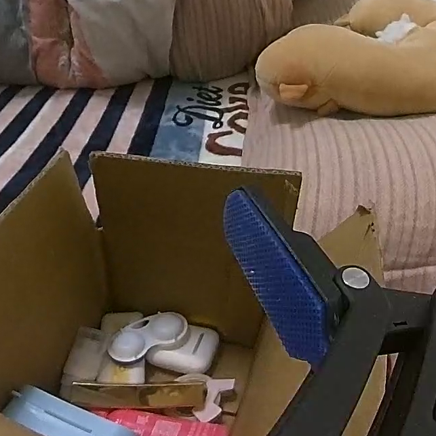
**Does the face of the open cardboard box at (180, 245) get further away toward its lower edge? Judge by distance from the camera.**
Yes

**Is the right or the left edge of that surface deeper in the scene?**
Left

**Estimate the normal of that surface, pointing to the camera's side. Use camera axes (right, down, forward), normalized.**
x=-0.22, y=0.65, z=-0.73

